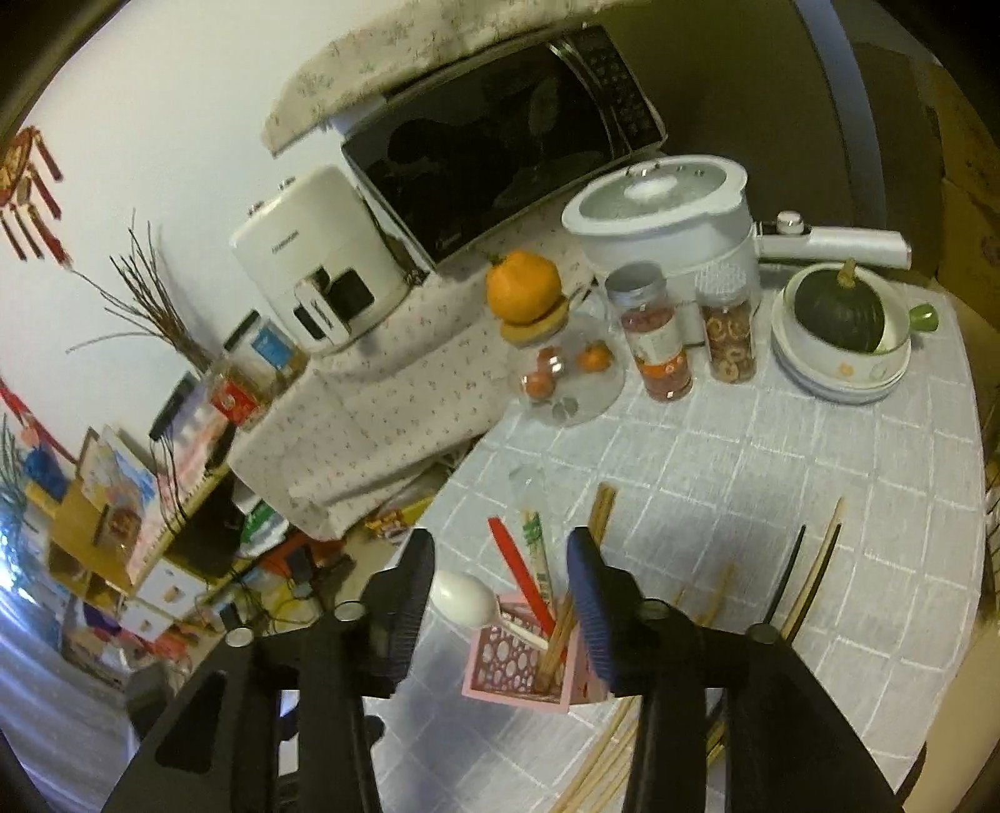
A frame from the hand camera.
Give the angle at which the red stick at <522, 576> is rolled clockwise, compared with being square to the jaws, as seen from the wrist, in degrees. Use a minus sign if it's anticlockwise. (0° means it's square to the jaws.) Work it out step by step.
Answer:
Ends: upper <492, 516>; lower <553, 634>
Axis, lower to upper (right, down, forward): (-0.41, -0.90, -0.10)
Fingers: (0.00, -0.17, 0.99)
Result: -25
